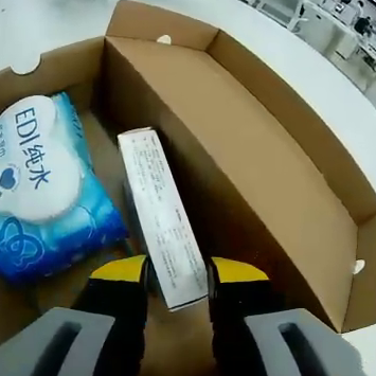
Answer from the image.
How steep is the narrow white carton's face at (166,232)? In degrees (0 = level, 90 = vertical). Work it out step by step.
Normal (right, down, forward): (0.21, -0.44, -0.87)
Up: (0.25, -0.44, -0.86)
Result: 3 degrees
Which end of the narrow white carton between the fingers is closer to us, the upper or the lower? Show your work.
Ends: upper (136,129); lower (193,304)
Axis, lower to upper (right, down, forward): (-0.34, -0.88, 0.34)
Result: The lower end
